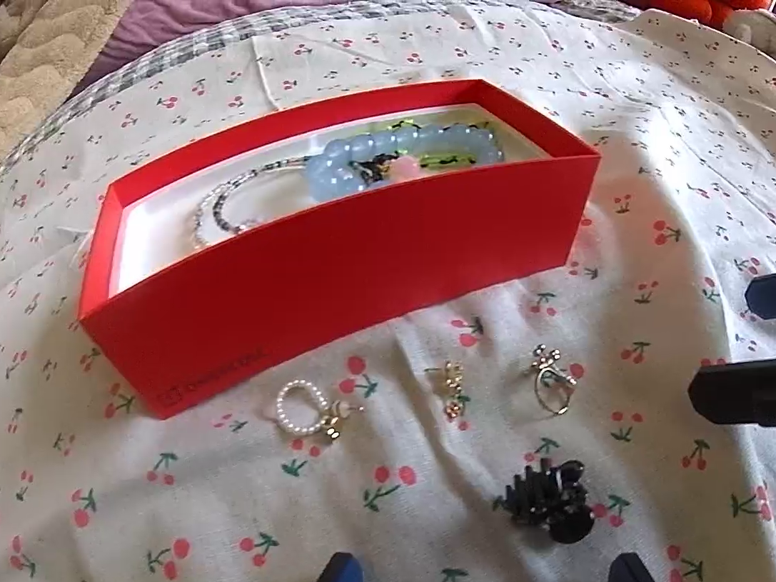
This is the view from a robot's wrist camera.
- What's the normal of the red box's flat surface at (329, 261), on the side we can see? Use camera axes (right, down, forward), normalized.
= (0.38, 0.63, -0.68)
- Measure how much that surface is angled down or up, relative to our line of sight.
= down by 37°
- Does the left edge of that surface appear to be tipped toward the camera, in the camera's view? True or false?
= true
